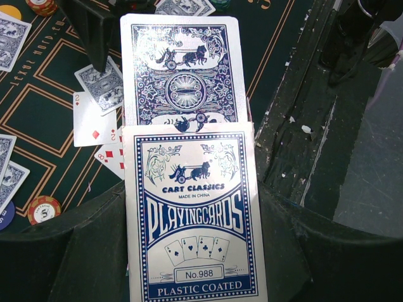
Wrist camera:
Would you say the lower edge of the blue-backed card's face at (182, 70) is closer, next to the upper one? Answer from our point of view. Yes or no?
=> Yes
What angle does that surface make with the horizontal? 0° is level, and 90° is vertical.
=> 4°
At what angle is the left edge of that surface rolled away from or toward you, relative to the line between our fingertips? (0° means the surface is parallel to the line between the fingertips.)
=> 7° toward
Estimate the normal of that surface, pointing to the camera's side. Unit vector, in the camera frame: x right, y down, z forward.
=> (0.14, -0.17, -0.98)
